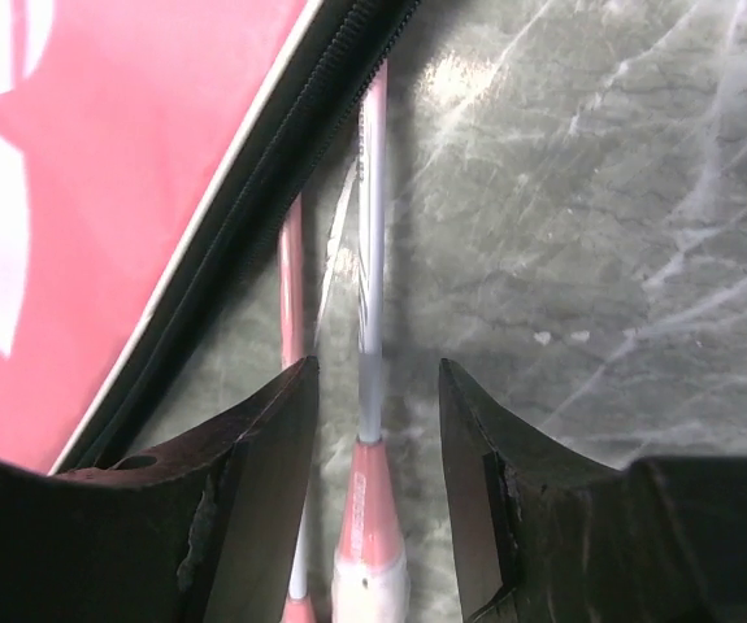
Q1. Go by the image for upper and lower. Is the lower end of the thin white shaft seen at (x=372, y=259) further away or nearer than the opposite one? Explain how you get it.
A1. Ends: lower (x=370, y=443); upper (x=374, y=63)
Axis, upper to lower (right, down, forward): [-0.01, 0.95, 0.30]
Result: Further away.

